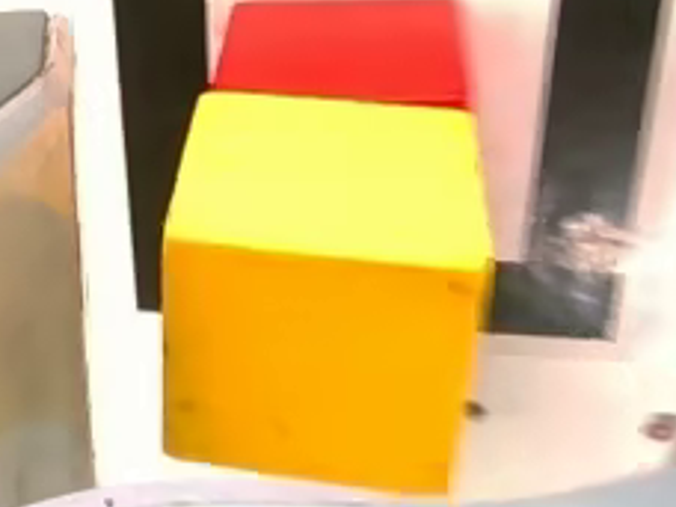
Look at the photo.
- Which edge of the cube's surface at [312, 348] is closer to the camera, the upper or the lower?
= The upper edge.
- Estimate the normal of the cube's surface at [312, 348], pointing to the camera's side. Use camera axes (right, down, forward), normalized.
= x=-0.04, y=0.56, z=-0.83
